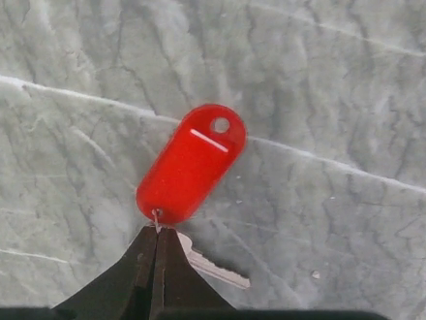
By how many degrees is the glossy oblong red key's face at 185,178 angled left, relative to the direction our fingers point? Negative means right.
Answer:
7
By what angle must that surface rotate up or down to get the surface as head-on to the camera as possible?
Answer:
Turn it 31° up
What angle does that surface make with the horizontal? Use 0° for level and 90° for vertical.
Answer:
2°
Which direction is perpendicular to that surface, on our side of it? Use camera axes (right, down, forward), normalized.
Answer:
(-0.04, 0.48, -0.88)
